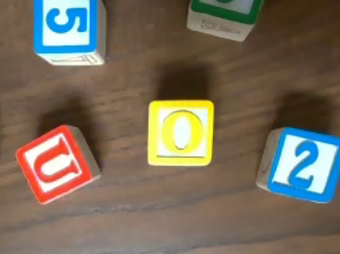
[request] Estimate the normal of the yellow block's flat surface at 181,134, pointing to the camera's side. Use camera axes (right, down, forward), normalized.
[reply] x=-0.03, y=-0.03, z=-1.00
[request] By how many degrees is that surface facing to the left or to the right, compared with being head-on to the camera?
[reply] 0 degrees
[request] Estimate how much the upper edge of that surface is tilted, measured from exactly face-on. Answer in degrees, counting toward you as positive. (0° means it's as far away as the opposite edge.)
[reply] -1
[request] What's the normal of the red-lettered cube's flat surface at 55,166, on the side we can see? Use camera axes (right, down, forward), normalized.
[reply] x=0.00, y=-0.05, z=-1.00
